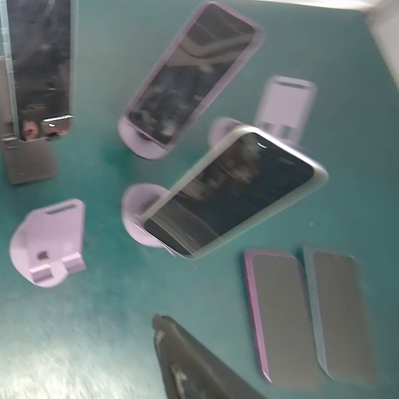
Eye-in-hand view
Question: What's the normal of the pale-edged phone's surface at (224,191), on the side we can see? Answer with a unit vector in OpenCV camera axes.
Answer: x=-0.02, y=0.58, z=-0.82

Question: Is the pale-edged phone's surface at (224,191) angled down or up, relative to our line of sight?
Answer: Down

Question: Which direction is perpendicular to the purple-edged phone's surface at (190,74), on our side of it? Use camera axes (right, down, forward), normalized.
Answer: x=0.19, y=0.26, z=-0.95

